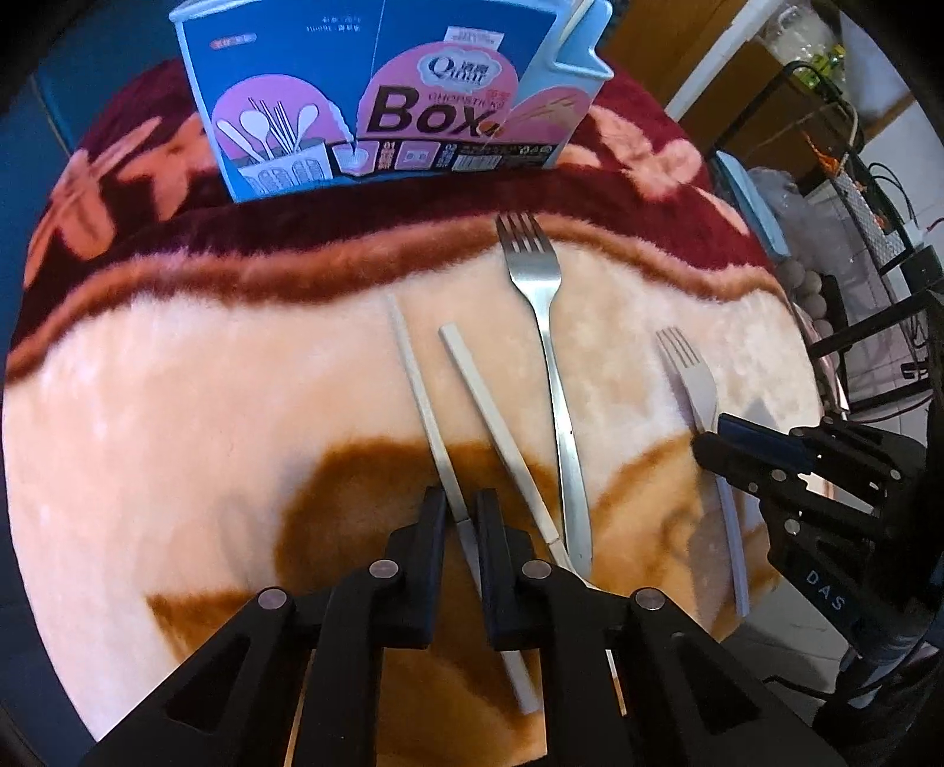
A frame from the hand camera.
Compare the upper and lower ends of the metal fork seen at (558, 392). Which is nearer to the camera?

Lower

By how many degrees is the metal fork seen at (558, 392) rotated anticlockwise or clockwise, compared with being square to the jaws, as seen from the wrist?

Anticlockwise by 8°

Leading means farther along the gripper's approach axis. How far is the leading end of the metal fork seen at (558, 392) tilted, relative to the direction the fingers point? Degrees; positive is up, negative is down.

65

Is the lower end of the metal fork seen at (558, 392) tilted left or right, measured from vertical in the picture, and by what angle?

Right by 9°

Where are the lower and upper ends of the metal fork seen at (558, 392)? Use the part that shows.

(580, 577) and (519, 210)

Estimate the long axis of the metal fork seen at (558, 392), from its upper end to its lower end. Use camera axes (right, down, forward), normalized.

(0.13, 0.97, -0.21)

